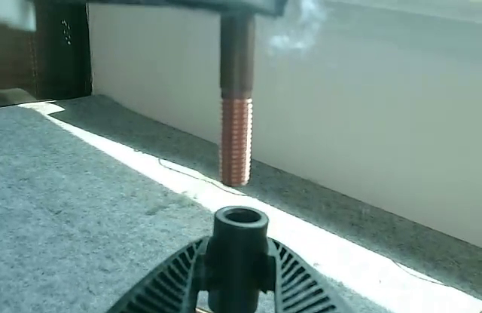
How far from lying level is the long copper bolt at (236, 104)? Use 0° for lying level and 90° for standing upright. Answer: 80°
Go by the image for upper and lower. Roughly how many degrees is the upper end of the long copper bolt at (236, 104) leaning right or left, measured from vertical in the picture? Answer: 1° right
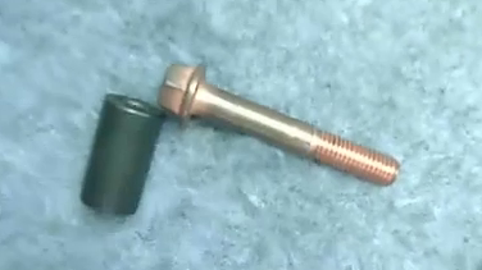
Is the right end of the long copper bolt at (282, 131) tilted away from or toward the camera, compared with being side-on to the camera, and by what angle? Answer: 7° away from the camera
